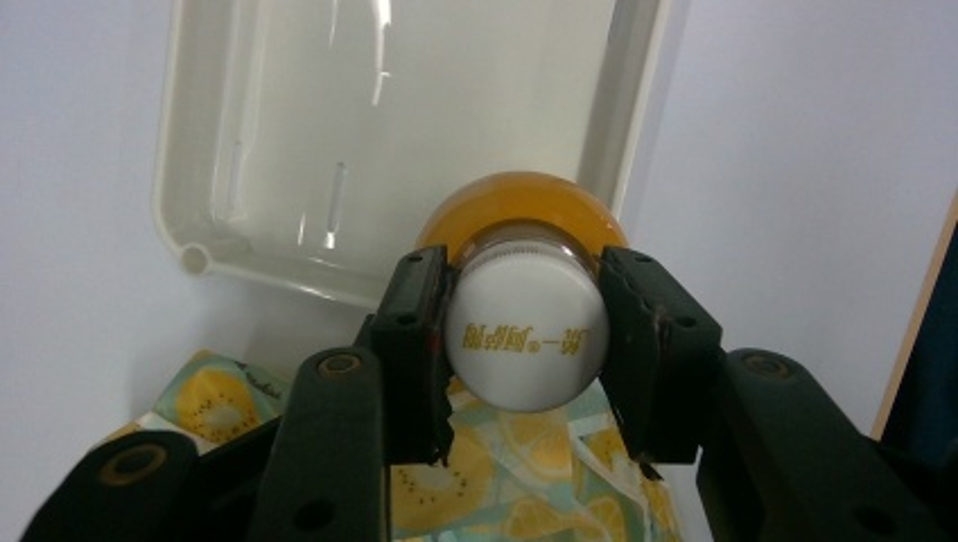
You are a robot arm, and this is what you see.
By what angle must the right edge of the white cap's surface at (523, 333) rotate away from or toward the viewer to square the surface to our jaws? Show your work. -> Normal (right, down, forward): x=-0.05, y=0.15, z=-0.99
Line between the fingertips: x=1.00, y=0.00, z=0.00
Result: turn it 3 degrees away from the viewer
